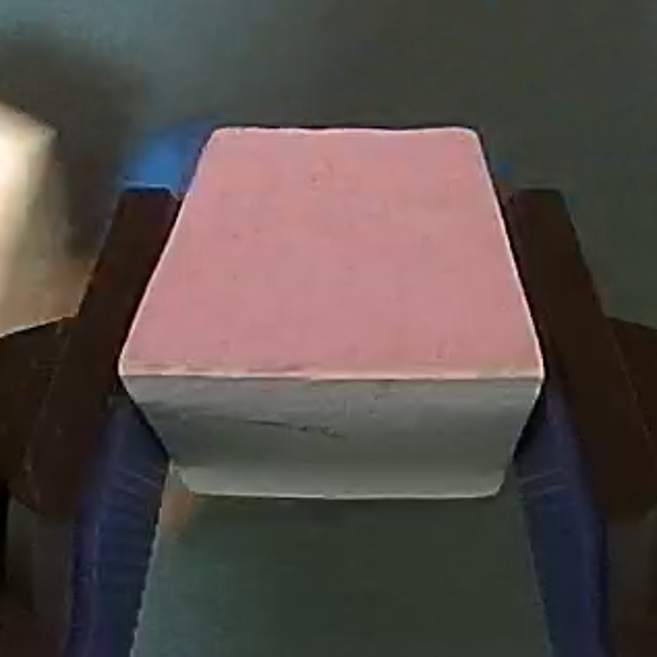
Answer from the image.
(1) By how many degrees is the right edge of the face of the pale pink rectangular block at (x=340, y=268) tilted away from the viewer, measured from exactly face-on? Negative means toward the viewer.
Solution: 2
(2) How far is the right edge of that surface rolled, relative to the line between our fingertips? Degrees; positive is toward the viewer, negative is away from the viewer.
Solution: -1
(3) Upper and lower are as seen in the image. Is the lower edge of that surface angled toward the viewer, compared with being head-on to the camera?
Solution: yes
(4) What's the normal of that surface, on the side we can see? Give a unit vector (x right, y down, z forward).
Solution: x=0.01, y=-0.82, z=-0.57
